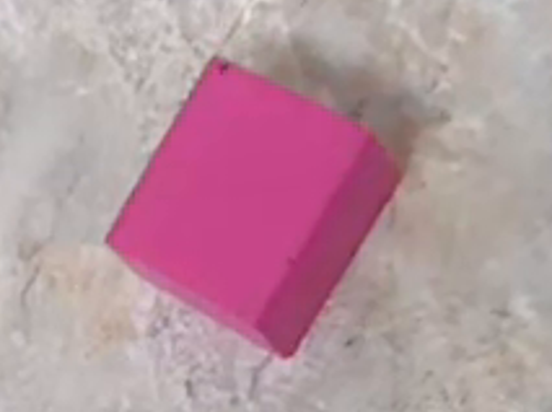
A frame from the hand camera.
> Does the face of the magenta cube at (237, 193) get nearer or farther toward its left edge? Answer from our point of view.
farther
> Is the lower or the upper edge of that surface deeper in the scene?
the upper edge
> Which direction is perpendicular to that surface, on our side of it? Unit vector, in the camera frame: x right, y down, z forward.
x=-0.34, y=-0.35, z=-0.87
